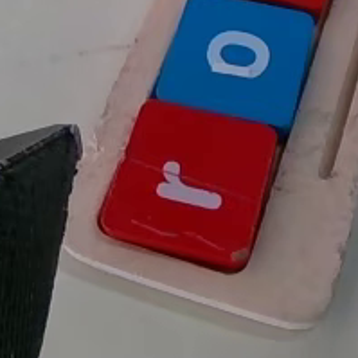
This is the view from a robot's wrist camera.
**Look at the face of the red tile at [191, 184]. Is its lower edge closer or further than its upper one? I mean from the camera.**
Closer.

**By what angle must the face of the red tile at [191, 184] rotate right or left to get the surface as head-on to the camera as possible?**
Turn it right by 3°.

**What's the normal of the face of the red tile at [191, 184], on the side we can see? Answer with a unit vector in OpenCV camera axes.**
x=-0.06, y=-0.35, z=-0.94

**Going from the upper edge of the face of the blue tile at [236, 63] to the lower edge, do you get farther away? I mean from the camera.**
Nope.

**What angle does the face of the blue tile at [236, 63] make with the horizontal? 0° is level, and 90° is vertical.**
1°.

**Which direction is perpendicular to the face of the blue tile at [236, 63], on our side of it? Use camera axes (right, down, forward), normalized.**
x=-0.05, y=-0.38, z=-0.92

